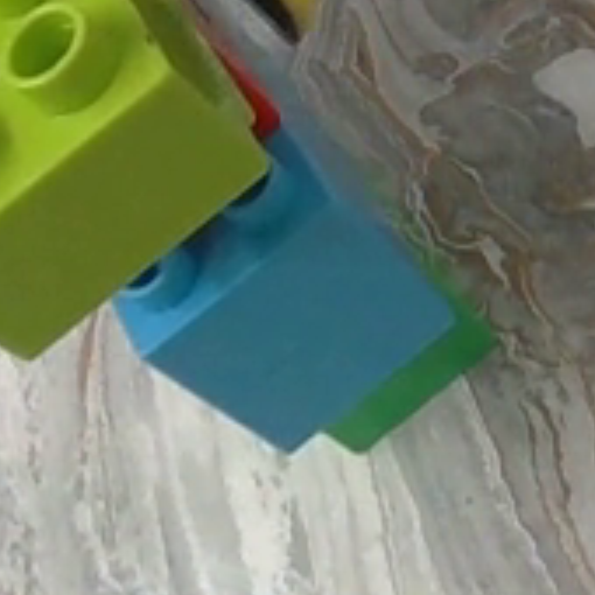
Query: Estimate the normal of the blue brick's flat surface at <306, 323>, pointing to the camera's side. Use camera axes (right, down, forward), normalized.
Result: x=0.39, y=0.67, z=-0.63
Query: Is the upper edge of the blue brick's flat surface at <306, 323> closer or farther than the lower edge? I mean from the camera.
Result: closer
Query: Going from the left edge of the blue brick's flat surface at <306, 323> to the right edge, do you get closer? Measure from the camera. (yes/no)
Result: no
